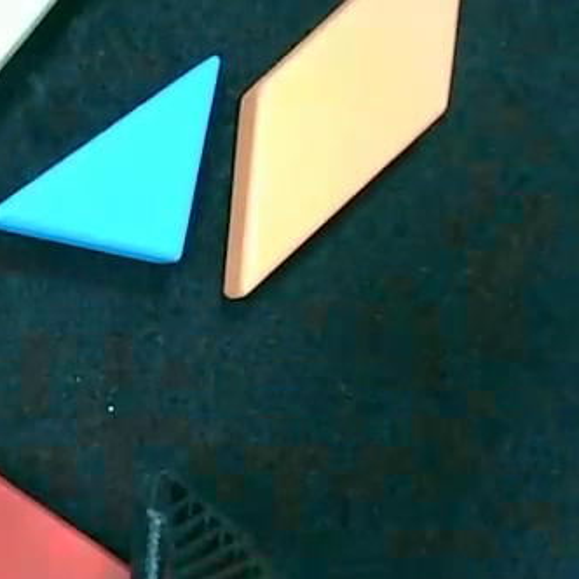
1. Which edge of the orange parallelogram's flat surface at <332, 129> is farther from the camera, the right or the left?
Right.
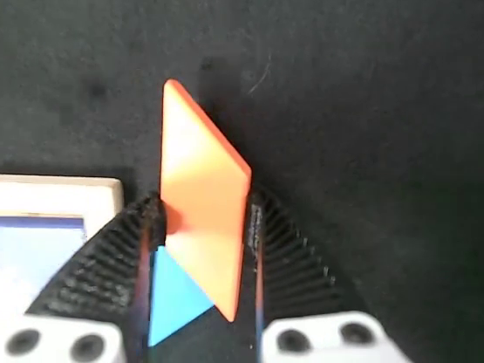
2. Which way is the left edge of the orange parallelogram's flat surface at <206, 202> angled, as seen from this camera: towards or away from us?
Away.
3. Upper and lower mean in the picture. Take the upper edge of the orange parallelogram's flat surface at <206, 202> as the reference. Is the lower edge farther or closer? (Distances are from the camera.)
Farther.
